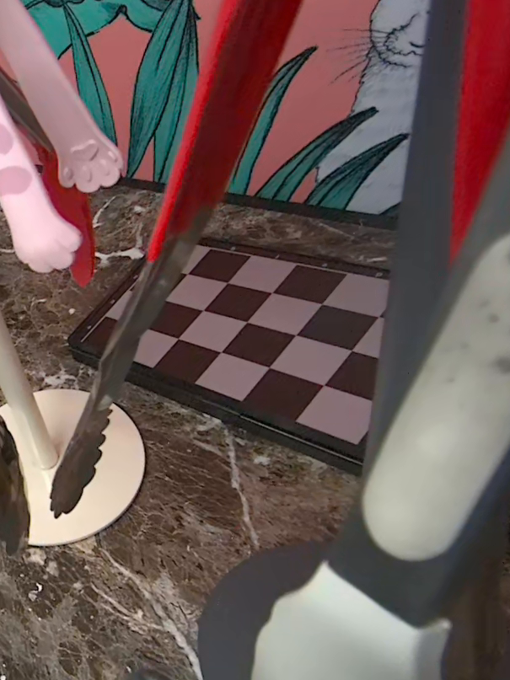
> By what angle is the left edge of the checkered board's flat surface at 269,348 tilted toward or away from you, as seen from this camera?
0°
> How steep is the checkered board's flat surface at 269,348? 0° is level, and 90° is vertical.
1°
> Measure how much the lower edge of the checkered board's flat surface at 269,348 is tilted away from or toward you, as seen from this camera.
toward by 43°
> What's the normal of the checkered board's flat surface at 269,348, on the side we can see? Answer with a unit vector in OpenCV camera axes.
x=-0.02, y=-0.69, z=-0.72
